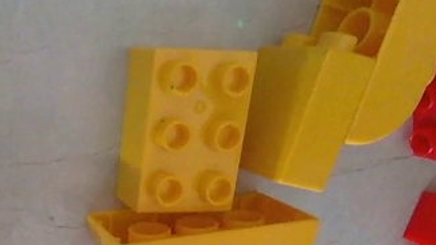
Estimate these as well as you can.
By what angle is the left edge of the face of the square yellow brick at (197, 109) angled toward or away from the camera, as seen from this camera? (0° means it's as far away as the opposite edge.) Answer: Toward by 25°
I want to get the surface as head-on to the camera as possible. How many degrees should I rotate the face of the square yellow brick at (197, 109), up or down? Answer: Turn it up by 7°
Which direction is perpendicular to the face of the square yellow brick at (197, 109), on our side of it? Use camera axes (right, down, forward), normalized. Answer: (0.46, 0.13, -0.88)
